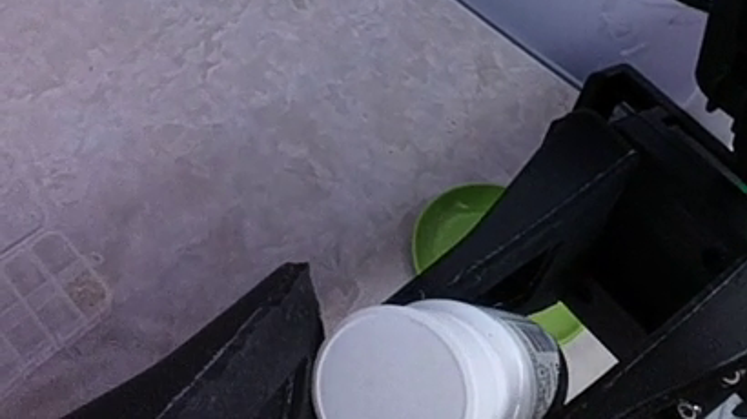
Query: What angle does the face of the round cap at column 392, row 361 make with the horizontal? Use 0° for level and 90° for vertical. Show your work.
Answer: Normal (right, down, forward): [-0.47, -0.12, -0.87]
Up: [0.25, -0.57, -0.78]
Result: 51°
